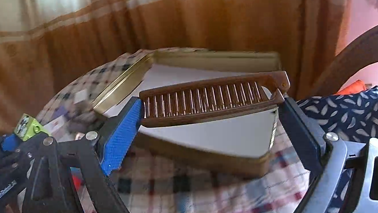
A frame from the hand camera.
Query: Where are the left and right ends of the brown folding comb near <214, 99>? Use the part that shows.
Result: <139, 109> and <289, 82>
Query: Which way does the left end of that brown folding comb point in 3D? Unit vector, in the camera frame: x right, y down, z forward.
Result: [-0.98, 0.16, 0.10]
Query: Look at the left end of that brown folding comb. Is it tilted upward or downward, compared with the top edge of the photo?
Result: Down.
